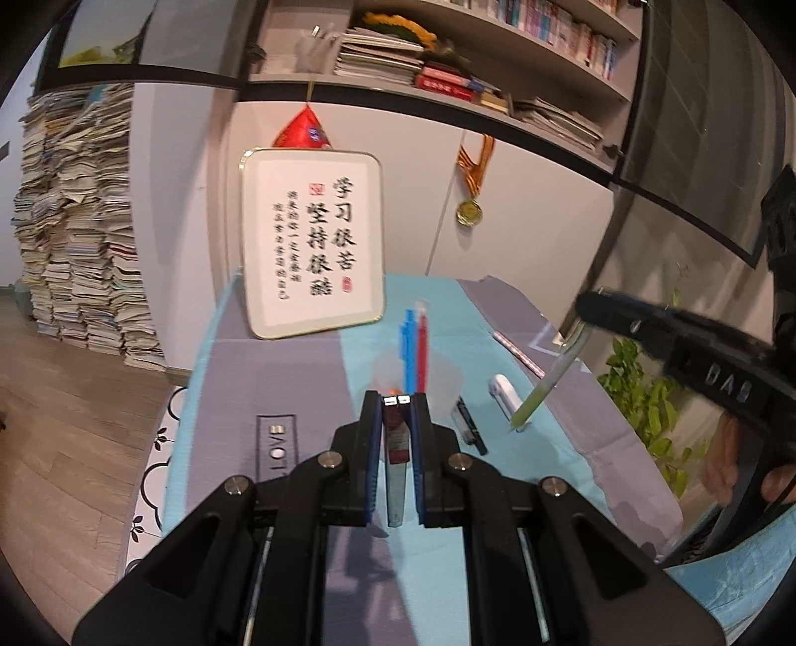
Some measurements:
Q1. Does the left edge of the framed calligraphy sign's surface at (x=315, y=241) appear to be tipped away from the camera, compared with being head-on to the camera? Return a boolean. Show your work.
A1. Normal (right, down, forward): [0.52, 0.19, -0.83]
Result: False

